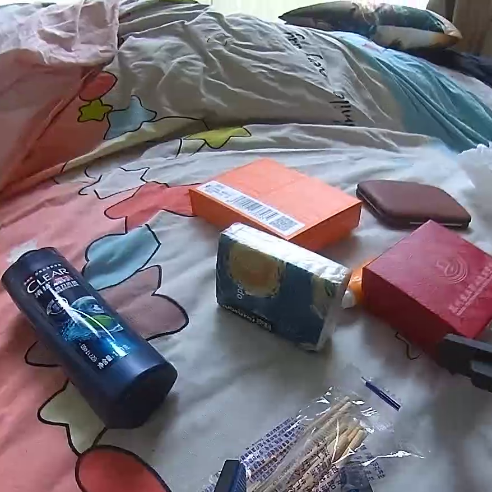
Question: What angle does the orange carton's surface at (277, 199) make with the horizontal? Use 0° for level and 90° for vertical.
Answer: 4°

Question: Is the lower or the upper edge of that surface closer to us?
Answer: Lower

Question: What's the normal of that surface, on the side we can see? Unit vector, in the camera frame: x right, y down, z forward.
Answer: [-0.04, -0.79, -0.62]

